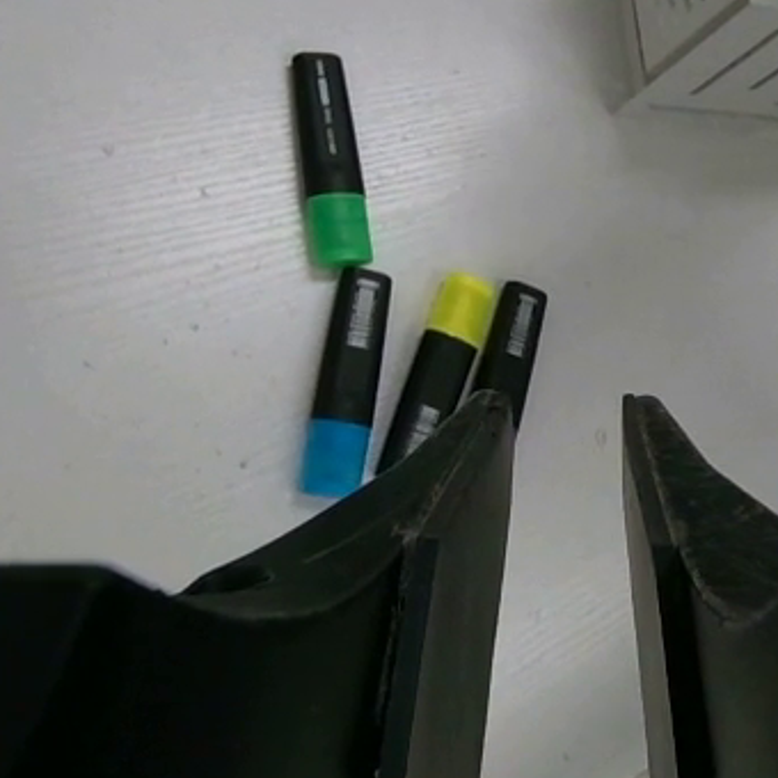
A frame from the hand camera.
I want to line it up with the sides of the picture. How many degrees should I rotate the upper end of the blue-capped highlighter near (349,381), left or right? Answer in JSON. {"turn": "left", "degrees": 10}
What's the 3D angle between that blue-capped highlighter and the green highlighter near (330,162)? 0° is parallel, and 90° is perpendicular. 16°.
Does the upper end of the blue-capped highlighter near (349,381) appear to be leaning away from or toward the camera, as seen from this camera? Away.
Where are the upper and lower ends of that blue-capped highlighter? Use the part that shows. (368,269) and (329,496)
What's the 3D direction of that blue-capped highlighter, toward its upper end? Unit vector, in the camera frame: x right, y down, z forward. [0.14, -0.97, 0.19]
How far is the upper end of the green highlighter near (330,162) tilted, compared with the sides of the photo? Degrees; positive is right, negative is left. -6
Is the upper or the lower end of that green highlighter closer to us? Lower.
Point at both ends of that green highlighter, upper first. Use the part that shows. (318,52) and (342,267)
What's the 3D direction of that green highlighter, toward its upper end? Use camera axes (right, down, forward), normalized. [-0.13, -0.99, 0.10]
